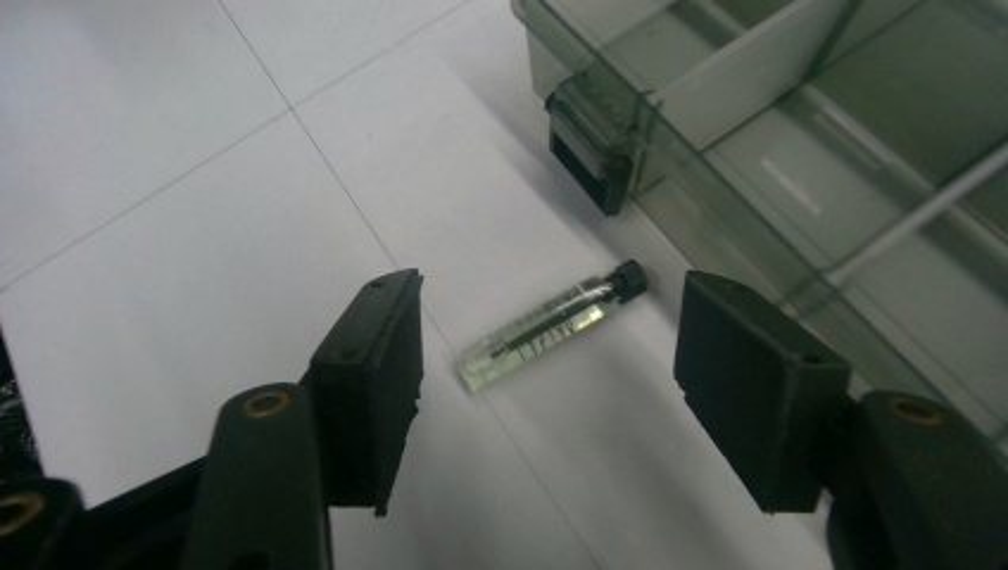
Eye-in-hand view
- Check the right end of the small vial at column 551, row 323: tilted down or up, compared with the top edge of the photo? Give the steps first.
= Ends: right column 643, row 272; left column 461, row 374
Result: up
